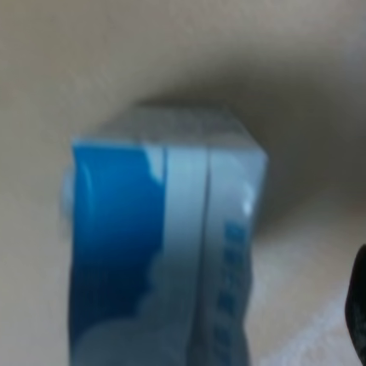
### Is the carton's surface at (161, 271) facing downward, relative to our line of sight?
Yes.

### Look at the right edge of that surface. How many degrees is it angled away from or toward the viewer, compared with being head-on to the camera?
0 deg.

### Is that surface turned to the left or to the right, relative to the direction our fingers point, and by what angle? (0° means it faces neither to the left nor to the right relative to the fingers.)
5 deg to the left.

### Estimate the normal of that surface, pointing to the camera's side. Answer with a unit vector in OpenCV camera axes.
x=0.05, y=0.29, z=-0.95

